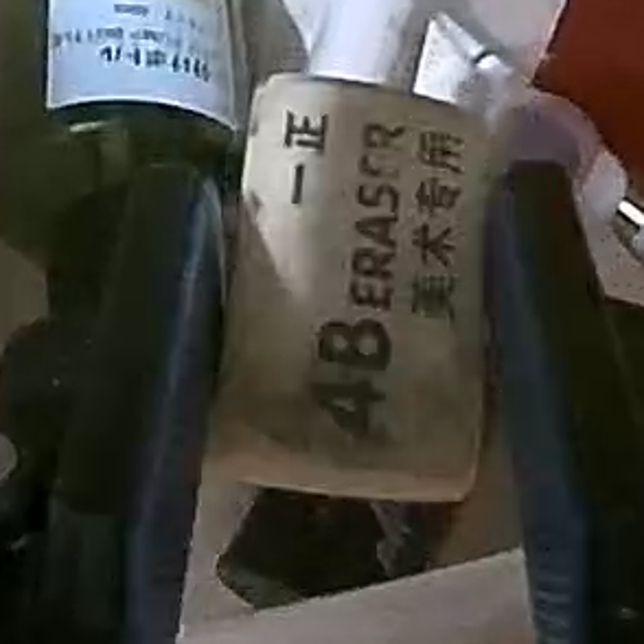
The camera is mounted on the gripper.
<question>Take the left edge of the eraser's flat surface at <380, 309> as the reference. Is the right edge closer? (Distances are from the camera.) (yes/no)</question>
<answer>No.</answer>
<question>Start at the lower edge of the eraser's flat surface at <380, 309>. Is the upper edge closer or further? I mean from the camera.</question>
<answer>Further.</answer>
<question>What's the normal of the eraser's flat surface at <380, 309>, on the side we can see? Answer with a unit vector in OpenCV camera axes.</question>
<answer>x=0.18, y=-0.37, z=-0.91</answer>
